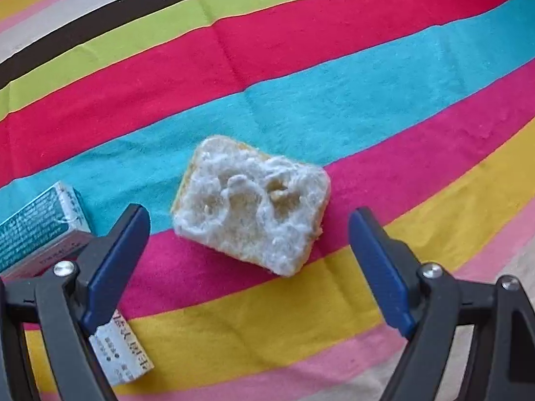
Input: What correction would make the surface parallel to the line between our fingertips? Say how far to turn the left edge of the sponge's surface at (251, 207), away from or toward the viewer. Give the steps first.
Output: Normal (right, down, forward): (-0.03, -0.16, -0.99)
Line between the fingertips: (1.00, -0.01, 0.06)
Result: Turn it toward the viewer by 5°
